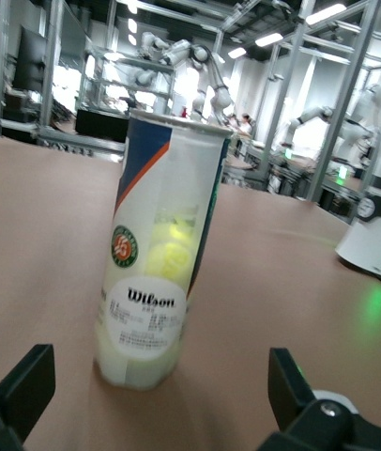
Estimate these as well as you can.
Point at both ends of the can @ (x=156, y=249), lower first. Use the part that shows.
(x=131, y=388) and (x=181, y=117)
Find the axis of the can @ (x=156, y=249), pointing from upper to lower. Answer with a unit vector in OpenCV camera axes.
x=-0.20, y=0.94, z=0.29
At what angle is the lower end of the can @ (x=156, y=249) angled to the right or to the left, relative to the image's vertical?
10 degrees left.
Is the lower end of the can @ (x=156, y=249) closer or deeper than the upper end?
Deeper.
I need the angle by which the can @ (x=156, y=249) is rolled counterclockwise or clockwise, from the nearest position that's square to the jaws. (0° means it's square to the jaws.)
13 degrees CW.
